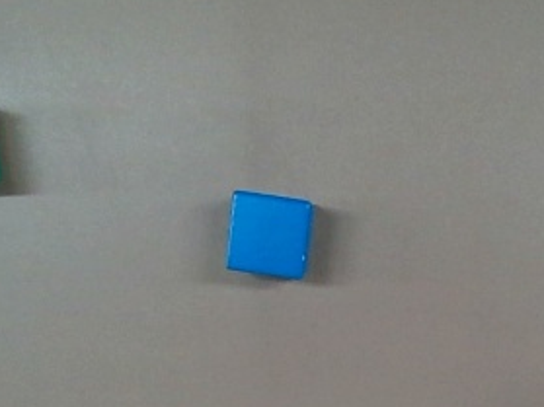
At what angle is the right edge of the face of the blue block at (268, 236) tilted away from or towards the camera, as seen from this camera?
towards the camera by 6 degrees
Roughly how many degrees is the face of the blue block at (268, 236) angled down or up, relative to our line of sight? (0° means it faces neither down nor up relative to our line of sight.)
0 degrees
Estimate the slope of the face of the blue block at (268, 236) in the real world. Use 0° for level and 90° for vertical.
2 degrees
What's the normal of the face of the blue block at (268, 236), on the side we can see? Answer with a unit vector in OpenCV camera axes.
(-0.10, -0.05, -0.99)
